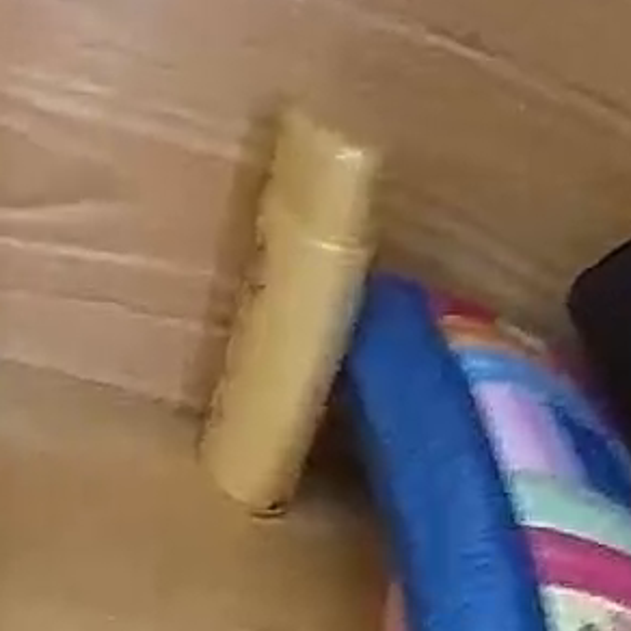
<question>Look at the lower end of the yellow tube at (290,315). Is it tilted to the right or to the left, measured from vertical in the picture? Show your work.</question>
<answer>Ends: lower (237,509); upper (333,119)
Result: Left.</answer>
